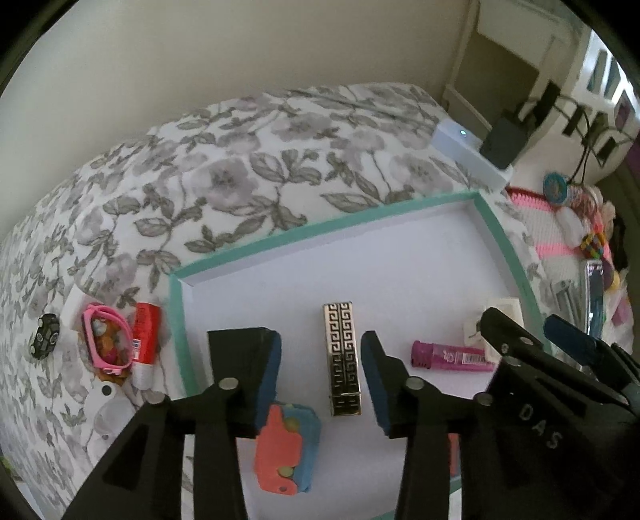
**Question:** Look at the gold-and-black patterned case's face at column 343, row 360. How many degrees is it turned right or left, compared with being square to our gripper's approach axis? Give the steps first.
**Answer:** Normal (right, down, forward): x=-0.03, y=-0.41, z=-0.91
Fingers: x=-0.01, y=-0.20, z=0.98
Result: 3 degrees left

